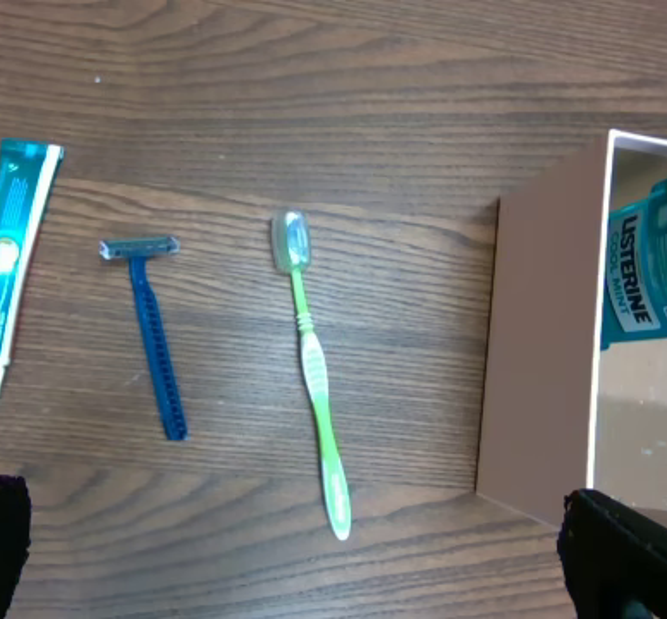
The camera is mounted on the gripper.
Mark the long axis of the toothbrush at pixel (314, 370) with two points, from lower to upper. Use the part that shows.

(346, 539) and (283, 212)

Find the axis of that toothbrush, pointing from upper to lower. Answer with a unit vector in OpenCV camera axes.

x=0.19, y=0.98, z=-0.07

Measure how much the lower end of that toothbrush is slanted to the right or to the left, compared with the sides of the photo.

Right by 11°

